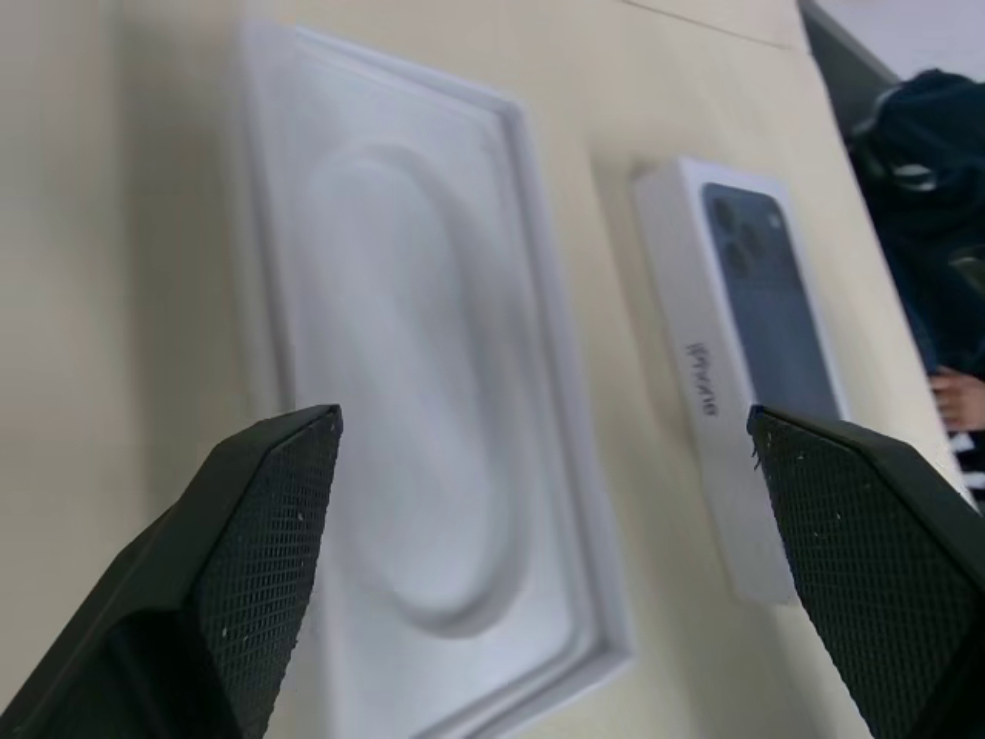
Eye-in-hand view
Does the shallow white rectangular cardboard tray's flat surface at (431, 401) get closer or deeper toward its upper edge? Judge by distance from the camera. Deeper
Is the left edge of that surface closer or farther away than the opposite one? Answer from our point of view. Closer
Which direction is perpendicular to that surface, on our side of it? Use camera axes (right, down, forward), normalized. (0.68, -0.24, -0.69)
